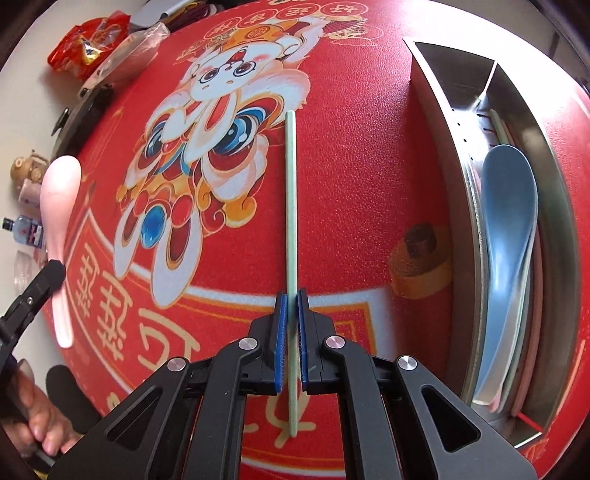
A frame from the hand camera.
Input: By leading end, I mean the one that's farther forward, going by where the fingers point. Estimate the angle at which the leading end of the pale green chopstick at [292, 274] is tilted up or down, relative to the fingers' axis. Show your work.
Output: Ends: upper [290, 110]; lower [293, 436]
Axis, lower to upper (right, down, forward): (-0.01, -0.97, 0.23)
Fingers: (-0.02, -0.23, 0.97)
Result: up by 63°
